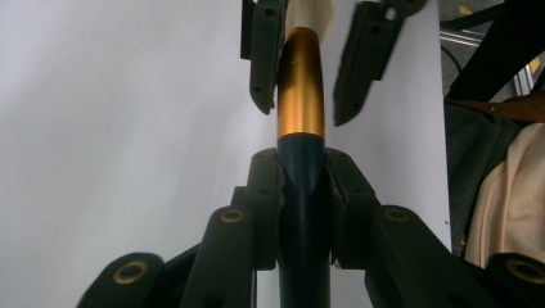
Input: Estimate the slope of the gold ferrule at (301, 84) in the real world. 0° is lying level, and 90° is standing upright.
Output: 3 degrees.
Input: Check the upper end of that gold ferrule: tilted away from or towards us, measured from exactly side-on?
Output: Away.
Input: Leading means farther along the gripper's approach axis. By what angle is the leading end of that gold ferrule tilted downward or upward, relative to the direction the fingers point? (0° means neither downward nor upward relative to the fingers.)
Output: Up by 53 degrees.
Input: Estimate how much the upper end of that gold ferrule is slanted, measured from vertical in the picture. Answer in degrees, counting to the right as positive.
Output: 0
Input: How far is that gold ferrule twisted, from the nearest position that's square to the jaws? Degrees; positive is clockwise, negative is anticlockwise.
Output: 3
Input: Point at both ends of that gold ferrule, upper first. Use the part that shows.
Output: (301, 27) and (300, 137)
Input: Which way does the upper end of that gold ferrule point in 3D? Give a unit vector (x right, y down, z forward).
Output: x=0.04, y=-0.94, z=0.33
